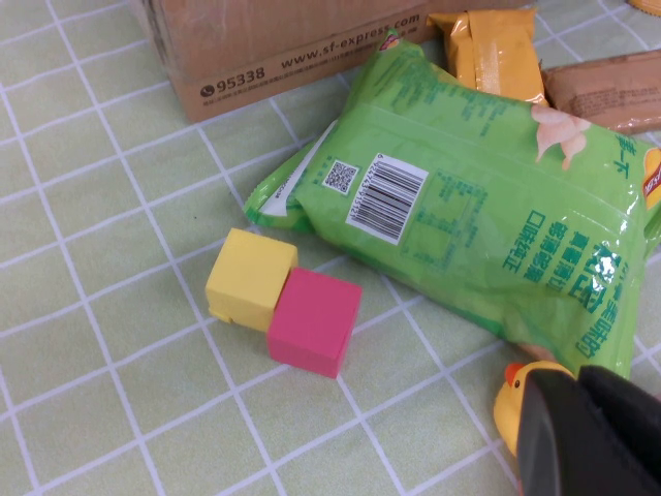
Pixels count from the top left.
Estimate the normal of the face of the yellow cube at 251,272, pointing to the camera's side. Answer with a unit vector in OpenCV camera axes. x=0.02, y=-0.48, z=-0.88
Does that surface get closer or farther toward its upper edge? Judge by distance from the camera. Farther
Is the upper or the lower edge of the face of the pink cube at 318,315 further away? The upper edge
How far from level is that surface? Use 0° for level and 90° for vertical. 3°
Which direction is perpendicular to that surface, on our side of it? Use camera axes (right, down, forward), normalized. x=0.00, y=-0.46, z=-0.89
